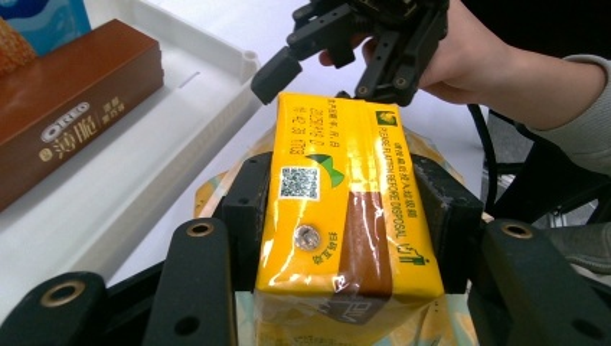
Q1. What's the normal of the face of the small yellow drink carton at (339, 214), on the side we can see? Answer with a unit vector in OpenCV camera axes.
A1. x=0.10, y=-0.59, z=-0.80

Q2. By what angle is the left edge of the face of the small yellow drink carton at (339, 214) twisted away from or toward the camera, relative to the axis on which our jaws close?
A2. 6 deg toward

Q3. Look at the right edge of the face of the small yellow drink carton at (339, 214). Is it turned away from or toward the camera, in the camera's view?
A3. Away

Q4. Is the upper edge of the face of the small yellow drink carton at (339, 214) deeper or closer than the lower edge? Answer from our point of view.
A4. Deeper

